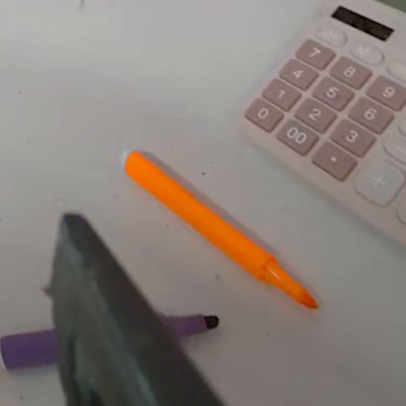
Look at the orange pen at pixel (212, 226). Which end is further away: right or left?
left
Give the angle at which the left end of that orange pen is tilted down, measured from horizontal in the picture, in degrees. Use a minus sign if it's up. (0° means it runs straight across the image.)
-38
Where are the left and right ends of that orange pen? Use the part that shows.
(123, 156) and (316, 309)
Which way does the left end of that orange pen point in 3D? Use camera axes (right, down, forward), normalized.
x=-0.77, y=-0.52, z=0.38
